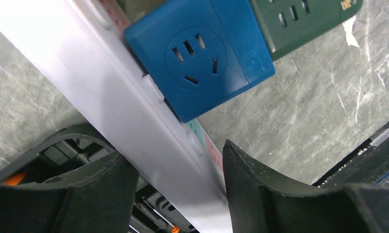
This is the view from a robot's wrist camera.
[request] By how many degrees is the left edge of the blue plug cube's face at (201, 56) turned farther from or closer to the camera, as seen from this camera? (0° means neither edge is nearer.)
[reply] 8 degrees closer
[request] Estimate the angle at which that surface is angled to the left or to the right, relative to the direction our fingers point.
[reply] 6 degrees right
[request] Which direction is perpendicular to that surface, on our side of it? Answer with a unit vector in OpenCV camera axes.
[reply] x=0.10, y=0.39, z=-0.91
